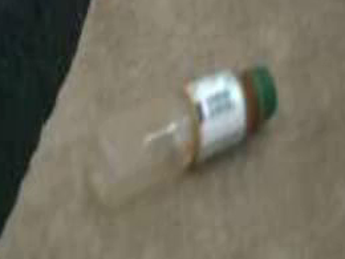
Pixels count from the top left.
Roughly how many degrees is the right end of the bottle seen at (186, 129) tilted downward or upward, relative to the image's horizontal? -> 25° up
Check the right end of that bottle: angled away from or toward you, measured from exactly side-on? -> Away
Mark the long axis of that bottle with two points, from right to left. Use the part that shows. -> (275, 87) and (89, 175)
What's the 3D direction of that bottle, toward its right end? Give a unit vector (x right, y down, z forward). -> [0.90, -0.29, 0.32]
